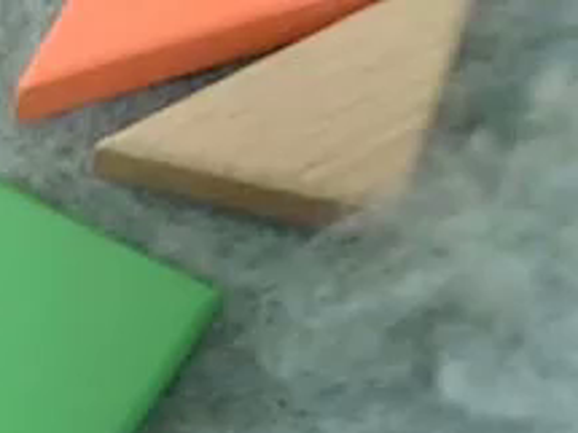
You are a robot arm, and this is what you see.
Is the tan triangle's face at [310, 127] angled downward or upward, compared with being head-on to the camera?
up
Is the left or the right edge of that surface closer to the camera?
left
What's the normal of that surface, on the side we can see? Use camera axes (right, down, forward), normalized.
[0.16, -0.45, -0.88]
